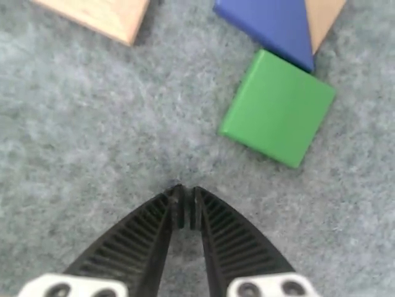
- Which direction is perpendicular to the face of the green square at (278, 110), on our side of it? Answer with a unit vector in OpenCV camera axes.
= x=0.17, y=0.19, z=-0.97
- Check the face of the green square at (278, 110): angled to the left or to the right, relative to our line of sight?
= Right
